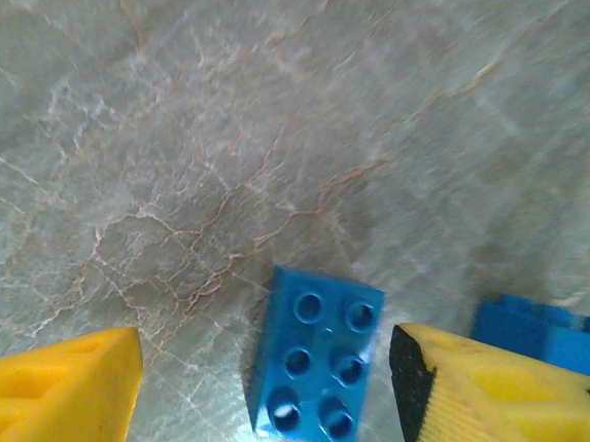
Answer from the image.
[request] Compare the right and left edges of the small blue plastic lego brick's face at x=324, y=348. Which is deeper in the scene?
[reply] The right edge
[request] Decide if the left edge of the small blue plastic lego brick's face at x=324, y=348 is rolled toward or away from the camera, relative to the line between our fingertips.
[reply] Toward
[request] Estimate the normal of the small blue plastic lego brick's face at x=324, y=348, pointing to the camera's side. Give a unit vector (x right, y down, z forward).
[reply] x=0.21, y=0.00, z=-0.98
